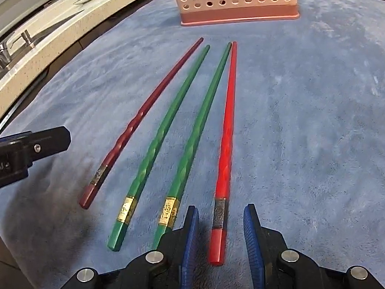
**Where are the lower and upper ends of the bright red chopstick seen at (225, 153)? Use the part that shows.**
(215, 265) and (235, 41)

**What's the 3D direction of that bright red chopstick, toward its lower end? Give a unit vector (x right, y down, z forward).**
(-0.16, 0.78, -0.60)

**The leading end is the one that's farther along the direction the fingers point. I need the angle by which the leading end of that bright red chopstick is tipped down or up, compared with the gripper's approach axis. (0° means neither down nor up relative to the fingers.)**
40° up

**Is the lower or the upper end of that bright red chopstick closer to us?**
lower

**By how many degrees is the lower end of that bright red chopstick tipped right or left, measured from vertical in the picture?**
5° left

